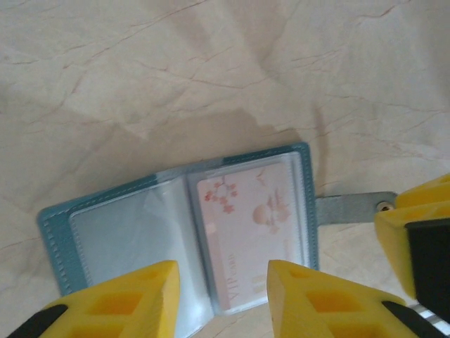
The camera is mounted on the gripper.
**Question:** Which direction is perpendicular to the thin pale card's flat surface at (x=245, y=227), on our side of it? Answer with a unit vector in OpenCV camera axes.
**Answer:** (0.29, 0.18, -0.94)

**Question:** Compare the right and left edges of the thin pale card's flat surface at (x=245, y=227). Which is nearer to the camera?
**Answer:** left

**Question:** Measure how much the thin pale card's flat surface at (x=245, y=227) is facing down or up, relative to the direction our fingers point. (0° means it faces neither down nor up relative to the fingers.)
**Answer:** 15° up

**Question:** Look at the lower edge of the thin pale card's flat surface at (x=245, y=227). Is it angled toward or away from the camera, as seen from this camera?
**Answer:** away

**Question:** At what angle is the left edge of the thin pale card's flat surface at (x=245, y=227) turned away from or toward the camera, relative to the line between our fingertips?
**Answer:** 16° toward

